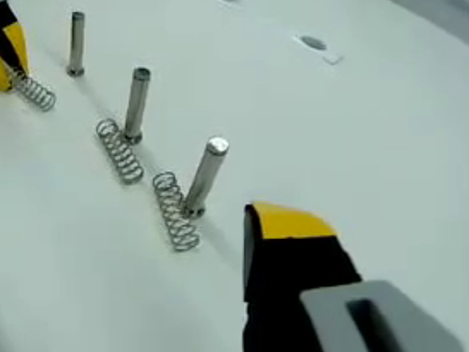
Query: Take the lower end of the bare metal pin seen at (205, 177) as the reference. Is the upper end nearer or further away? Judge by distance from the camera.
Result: Nearer.
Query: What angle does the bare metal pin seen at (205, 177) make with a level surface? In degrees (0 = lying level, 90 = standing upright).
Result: 90 deg.
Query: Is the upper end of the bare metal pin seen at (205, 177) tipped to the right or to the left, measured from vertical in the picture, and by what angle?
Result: 22 deg right.
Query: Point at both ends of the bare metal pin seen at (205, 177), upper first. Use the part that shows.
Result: (220, 137) and (188, 217)
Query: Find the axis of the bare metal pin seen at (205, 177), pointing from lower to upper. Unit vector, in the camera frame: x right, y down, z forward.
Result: (0.30, -0.66, -0.69)
